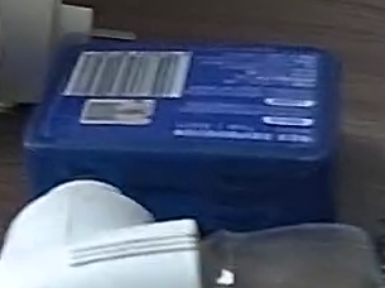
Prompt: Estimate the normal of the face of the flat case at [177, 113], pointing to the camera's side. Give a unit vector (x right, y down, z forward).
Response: [-0.06, -0.78, -0.62]

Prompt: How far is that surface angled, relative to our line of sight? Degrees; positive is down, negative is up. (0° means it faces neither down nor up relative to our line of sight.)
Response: -53

